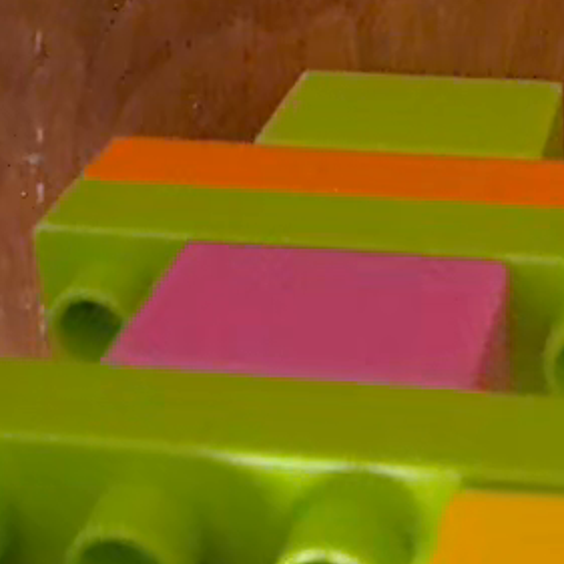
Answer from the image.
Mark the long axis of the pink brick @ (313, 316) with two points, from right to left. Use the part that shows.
(506, 325) and (110, 307)
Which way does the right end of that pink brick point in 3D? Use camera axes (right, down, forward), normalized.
(0.96, 0.05, -0.27)
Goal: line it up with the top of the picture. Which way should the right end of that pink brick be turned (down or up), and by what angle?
turn it 3 deg up
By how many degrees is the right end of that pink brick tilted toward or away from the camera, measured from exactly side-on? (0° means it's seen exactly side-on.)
14 deg toward
